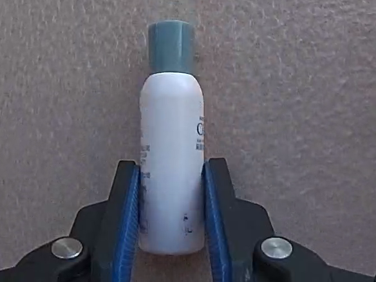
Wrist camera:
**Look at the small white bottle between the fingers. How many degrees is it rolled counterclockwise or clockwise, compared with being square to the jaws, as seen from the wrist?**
counterclockwise by 1°

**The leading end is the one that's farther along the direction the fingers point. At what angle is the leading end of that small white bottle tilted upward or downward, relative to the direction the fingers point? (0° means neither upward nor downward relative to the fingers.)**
upward by 60°

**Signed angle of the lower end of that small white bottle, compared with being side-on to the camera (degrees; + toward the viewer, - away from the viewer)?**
6

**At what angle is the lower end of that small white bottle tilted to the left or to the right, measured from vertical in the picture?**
to the right by 1°

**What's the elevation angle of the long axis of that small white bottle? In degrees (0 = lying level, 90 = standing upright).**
1°

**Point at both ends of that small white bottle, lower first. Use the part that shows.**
(x=175, y=255) and (x=172, y=20)

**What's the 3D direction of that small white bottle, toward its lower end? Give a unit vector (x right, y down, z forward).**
(0.02, 1.00, -0.09)

